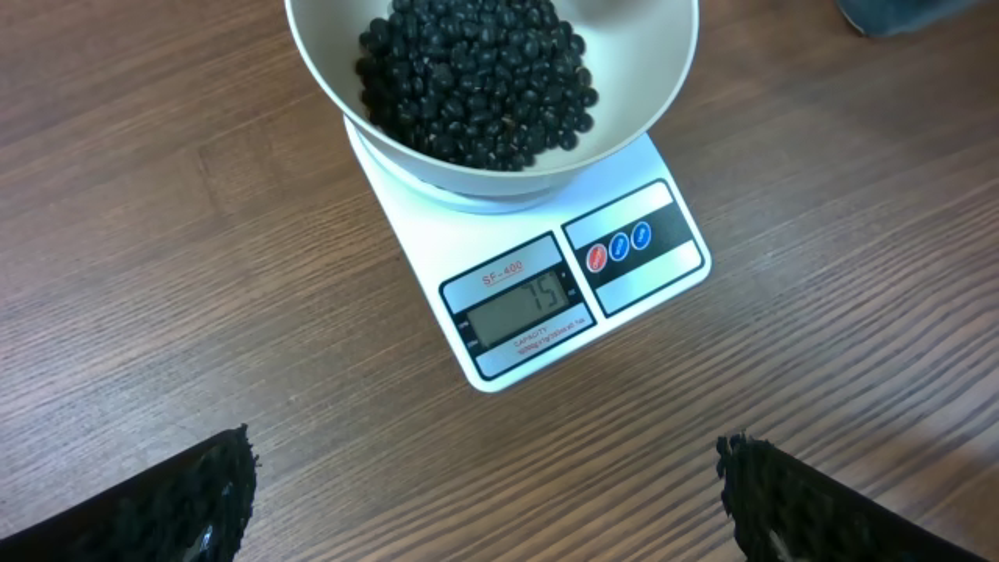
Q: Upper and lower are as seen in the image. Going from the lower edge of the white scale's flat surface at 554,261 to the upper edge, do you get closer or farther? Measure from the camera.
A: Farther
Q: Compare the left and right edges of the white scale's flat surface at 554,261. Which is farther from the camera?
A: The right edge
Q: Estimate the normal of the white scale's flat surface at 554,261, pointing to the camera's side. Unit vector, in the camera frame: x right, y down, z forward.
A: [0.16, -0.10, -0.98]
